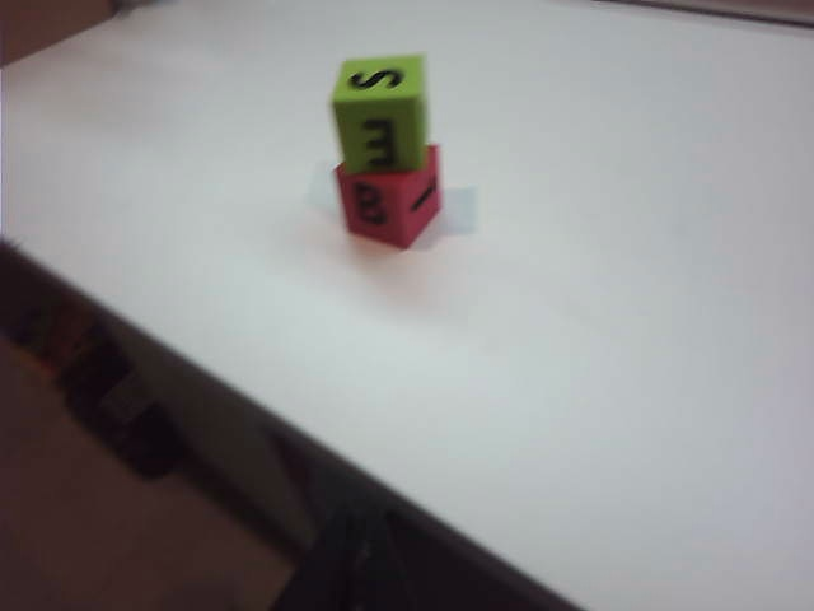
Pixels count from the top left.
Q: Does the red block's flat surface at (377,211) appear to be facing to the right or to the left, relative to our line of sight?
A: left
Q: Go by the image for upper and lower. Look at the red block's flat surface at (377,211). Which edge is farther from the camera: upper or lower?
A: lower
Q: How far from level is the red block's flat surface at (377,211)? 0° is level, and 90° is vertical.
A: 89°
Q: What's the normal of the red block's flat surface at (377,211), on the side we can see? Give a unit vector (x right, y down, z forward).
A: x=-0.48, y=0.67, z=-0.57
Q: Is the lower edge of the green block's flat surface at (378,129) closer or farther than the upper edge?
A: farther
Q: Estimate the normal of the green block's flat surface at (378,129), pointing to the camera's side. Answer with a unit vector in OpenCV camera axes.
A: x=-0.05, y=0.77, z=-0.63
